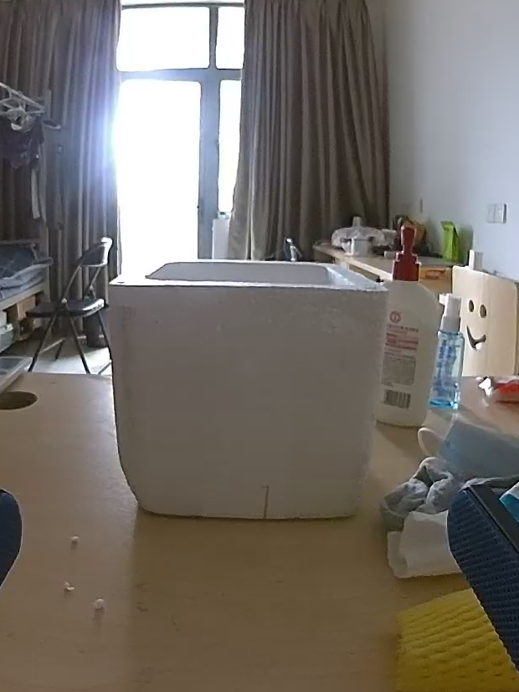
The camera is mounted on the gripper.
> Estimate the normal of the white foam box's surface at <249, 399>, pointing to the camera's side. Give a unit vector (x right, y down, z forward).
[0.06, 0.26, -0.96]
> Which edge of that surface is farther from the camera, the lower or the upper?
Lower.
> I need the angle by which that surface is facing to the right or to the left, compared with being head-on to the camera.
2 deg right.
